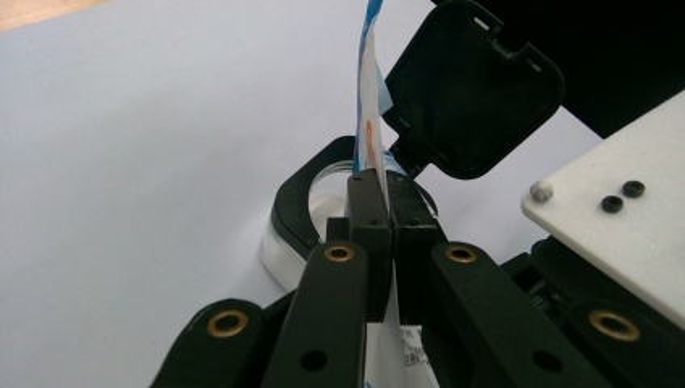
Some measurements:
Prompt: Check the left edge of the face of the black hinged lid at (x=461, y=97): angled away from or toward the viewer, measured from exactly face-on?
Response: away from the viewer

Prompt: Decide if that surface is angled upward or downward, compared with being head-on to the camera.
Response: downward

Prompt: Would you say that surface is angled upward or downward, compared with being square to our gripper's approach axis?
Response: downward

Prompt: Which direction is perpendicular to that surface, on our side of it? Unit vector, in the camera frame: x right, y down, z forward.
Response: [-0.51, 0.44, -0.74]

